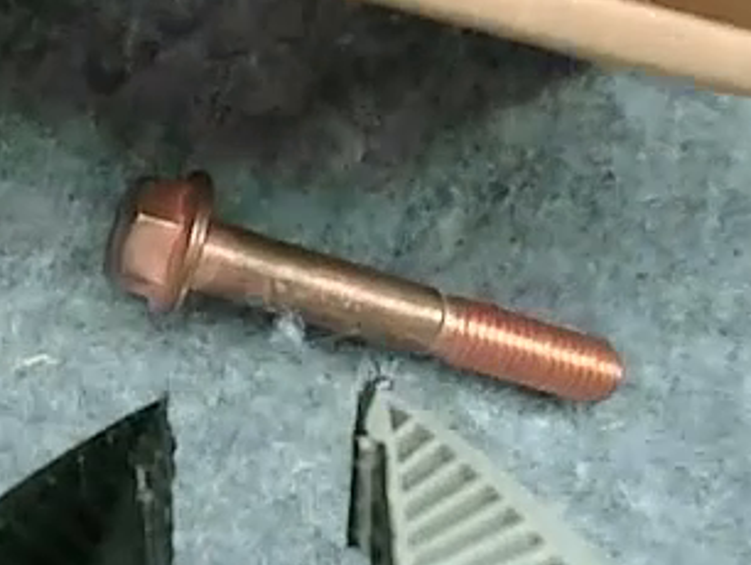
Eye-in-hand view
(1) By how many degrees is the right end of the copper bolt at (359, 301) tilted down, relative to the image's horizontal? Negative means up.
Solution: 17
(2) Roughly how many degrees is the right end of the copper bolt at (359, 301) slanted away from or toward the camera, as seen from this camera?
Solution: 23 degrees away
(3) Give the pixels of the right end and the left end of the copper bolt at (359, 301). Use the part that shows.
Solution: (621, 381) and (114, 225)
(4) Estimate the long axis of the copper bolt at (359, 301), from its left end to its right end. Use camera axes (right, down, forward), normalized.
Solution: x=0.88, y=0.28, z=0.39
